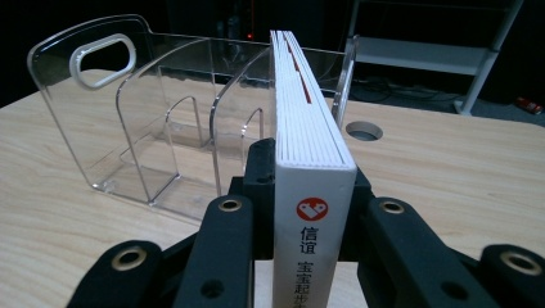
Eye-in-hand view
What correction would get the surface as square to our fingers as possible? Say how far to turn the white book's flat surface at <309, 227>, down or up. Turn it up by 10°.
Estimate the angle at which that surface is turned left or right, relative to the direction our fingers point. Right by 1°.
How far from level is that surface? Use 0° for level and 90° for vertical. 80°.
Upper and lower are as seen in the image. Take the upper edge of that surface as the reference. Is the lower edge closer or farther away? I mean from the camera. Farther away.
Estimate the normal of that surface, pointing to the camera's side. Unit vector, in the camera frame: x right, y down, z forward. (0.02, 0.47, -0.88)
